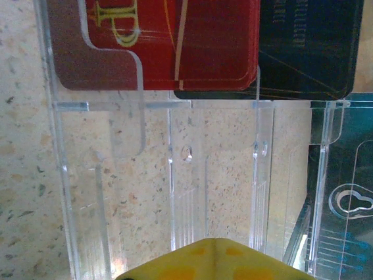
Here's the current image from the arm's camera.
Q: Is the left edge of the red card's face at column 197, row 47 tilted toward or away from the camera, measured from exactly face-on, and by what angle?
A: 7 degrees away from the camera
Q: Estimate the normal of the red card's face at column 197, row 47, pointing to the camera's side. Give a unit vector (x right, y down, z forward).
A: x=-0.16, y=0.16, z=-0.97
